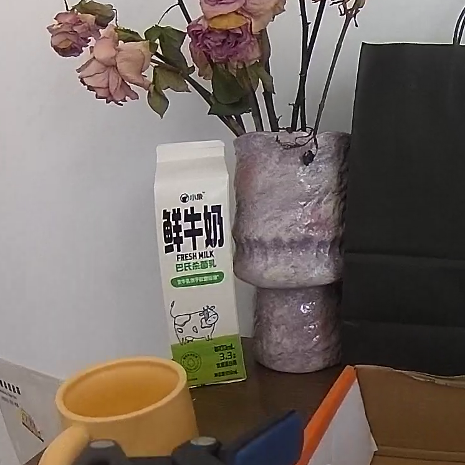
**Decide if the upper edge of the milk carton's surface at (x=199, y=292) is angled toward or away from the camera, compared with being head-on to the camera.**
toward the camera

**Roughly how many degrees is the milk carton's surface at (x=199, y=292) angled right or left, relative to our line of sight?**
2° right

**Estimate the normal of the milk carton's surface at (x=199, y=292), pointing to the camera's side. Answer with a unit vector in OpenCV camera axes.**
x=0.10, y=0.10, z=-0.99

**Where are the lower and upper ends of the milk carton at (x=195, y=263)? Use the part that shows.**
(x=212, y=385) and (x=189, y=141)

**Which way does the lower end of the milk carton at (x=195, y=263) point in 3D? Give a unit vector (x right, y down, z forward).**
x=0.08, y=0.99, z=0.08

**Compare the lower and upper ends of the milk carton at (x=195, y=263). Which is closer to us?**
the upper end

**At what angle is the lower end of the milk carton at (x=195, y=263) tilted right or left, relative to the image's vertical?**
5° right

